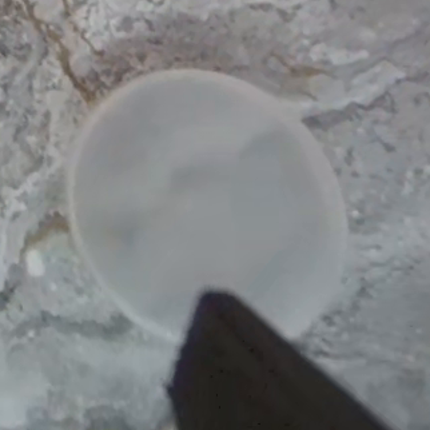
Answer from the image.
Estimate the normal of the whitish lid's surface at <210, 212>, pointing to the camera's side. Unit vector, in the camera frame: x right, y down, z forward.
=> (0.40, 0.06, -0.92)
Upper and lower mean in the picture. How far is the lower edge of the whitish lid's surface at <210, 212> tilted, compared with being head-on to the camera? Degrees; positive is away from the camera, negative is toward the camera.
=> 3
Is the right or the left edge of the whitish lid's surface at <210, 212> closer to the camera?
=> Left
